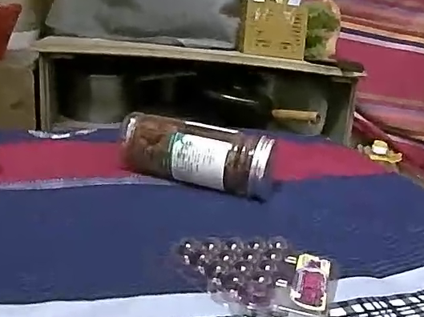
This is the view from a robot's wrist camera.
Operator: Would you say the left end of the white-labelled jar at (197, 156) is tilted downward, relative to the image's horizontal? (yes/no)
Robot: no
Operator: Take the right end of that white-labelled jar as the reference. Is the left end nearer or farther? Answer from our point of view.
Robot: farther
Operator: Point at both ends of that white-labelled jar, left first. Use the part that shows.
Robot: (119, 141) and (274, 171)
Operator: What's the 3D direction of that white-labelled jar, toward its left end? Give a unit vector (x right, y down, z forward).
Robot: (-0.93, -0.18, 0.33)
